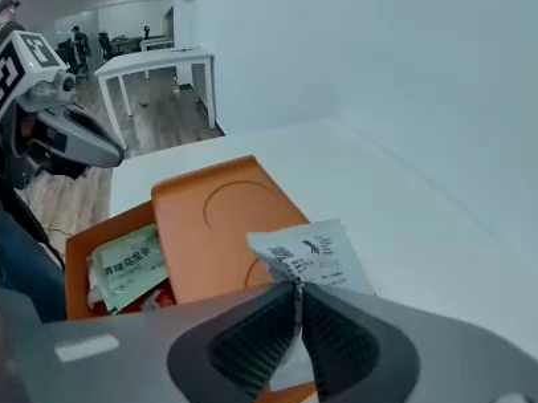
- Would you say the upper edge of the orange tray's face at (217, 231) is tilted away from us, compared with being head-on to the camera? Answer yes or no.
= yes
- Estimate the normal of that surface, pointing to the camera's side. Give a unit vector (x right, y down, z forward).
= [0.01, -0.68, -0.74]
